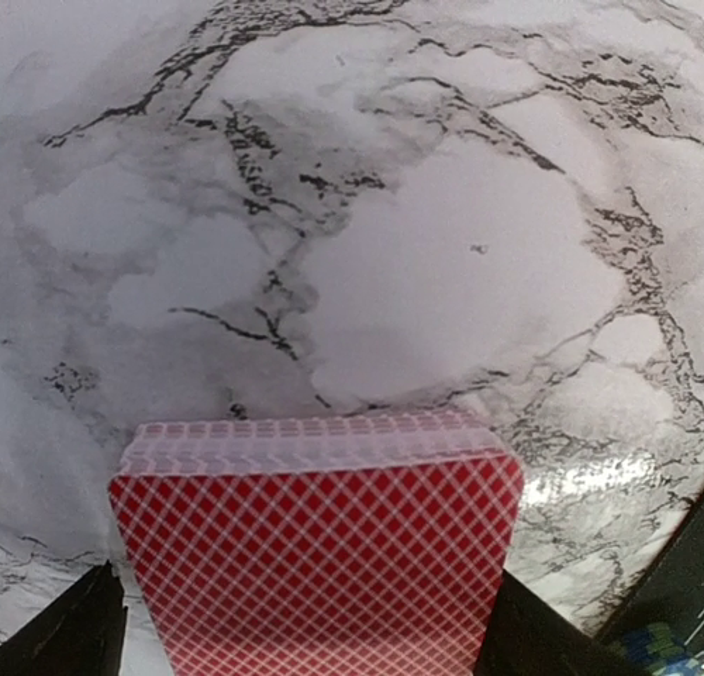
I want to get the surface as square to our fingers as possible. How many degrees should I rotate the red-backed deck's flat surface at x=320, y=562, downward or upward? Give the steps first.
Normal (right, down, forward): [0.10, 0.29, -0.95]
Fingers: [-0.12, -0.40, 0.91]
Result: turn it down by 7 degrees
